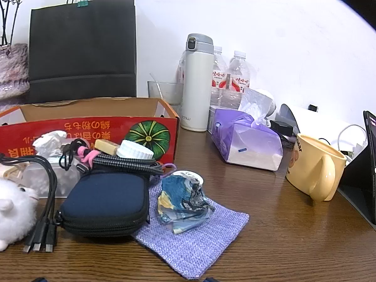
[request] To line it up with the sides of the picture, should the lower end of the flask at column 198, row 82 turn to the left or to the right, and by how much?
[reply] Turn it right by 4 deg
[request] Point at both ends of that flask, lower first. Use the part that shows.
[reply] column 193, row 130 and column 200, row 33
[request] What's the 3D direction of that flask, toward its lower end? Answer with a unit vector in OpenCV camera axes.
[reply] (-0.12, 0.94, 0.31)
